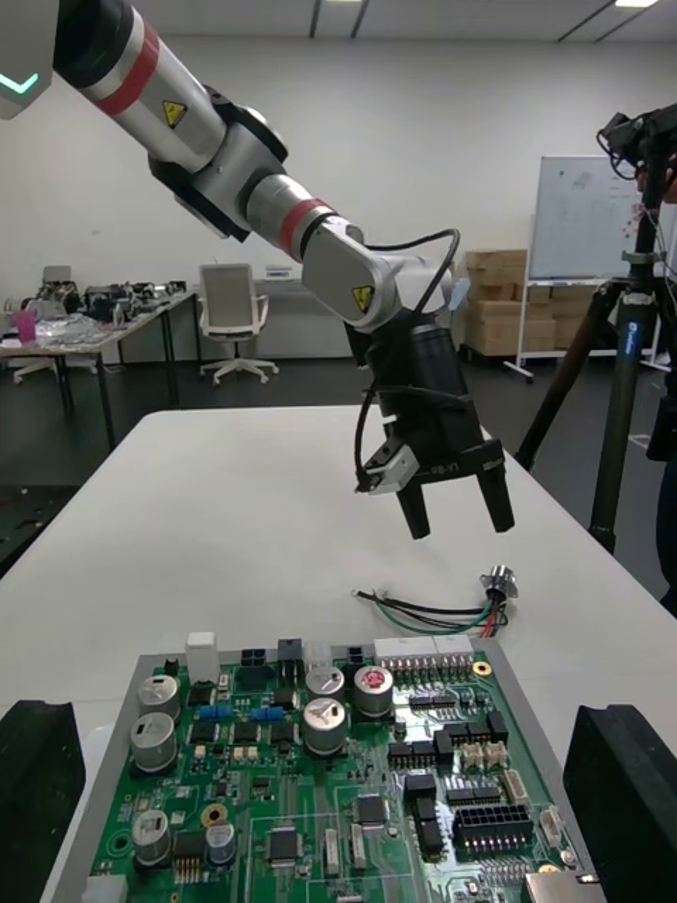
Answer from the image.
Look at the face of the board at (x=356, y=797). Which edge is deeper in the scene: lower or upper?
the upper edge

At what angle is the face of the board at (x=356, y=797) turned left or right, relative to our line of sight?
1° right

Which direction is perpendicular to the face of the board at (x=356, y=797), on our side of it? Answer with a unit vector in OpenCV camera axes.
[-0.01, -0.93, -0.37]

